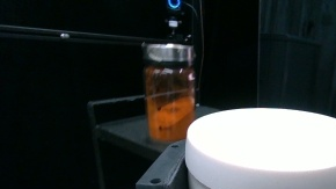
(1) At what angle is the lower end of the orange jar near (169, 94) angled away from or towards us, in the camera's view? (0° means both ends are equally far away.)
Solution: 10° away
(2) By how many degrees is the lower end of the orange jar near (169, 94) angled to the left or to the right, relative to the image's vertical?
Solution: 4° right
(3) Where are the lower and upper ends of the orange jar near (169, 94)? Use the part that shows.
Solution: (173, 142) and (165, 43)
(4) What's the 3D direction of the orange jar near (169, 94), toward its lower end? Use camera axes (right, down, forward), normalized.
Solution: x=0.05, y=0.99, z=0.16
